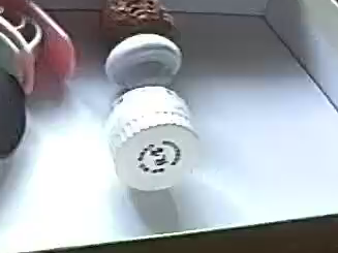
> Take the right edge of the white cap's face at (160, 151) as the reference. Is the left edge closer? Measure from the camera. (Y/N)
Y
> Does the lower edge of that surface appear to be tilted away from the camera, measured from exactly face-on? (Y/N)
Y
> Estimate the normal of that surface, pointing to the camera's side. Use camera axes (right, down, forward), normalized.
x=0.26, y=0.61, z=-0.75
